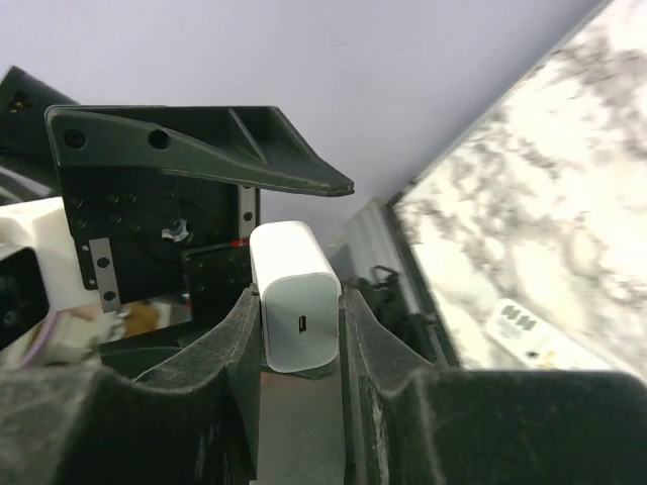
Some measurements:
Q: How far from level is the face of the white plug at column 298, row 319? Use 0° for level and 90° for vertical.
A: 78 degrees
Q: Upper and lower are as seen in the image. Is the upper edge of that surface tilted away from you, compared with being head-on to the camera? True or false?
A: False
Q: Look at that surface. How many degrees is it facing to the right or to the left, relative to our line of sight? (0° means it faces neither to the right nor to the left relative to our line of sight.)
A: Right by 7 degrees
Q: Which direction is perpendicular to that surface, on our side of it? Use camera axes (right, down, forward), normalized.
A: (0.15, 0.37, -0.92)
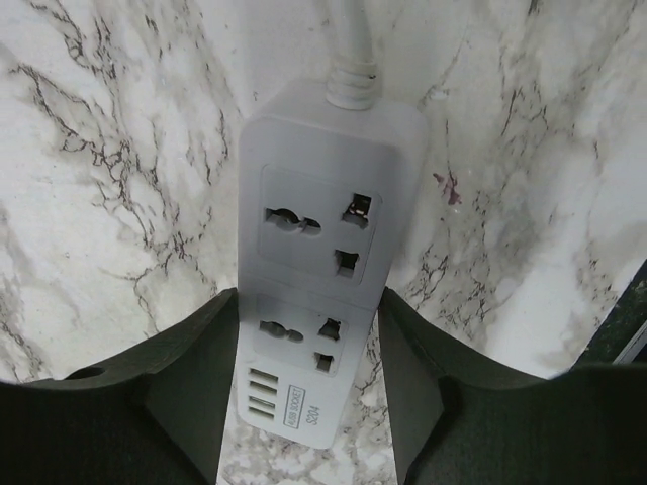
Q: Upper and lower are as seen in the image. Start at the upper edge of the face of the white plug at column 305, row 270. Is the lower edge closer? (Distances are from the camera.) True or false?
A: False
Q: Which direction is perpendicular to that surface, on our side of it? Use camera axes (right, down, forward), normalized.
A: (-0.27, 0.53, -0.81)
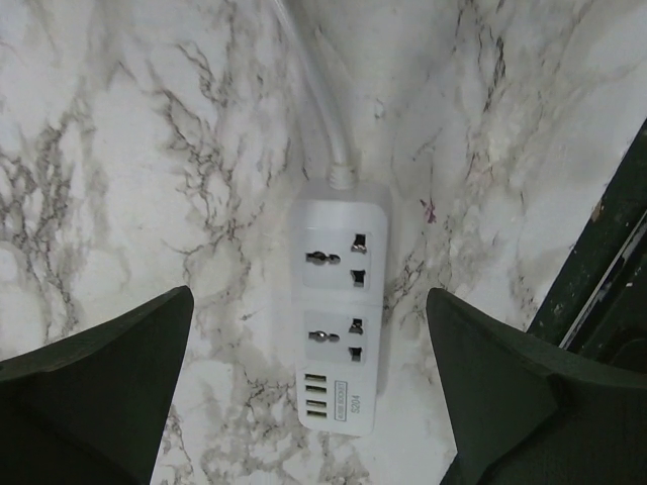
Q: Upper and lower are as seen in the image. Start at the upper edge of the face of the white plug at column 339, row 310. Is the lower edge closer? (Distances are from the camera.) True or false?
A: False
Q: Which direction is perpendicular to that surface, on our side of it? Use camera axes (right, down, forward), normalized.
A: (-0.20, 0.45, -0.87)
